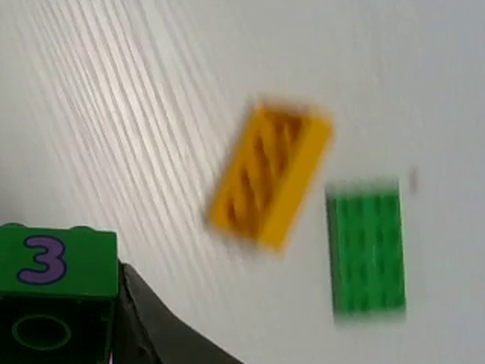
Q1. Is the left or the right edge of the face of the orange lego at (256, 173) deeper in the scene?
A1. The left edge

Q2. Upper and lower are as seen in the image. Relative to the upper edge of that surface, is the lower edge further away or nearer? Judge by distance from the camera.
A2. Nearer

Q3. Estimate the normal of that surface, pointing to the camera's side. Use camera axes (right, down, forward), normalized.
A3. [-0.26, -0.30, -0.92]

